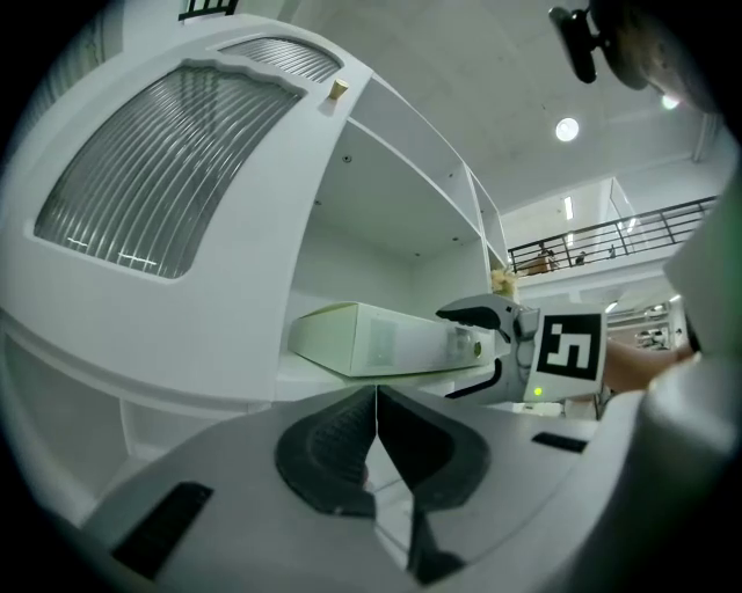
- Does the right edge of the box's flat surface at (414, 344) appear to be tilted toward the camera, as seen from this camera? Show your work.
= Normal (right, down, forward): x=0.57, y=-0.07, z=-0.82
Result: Nope
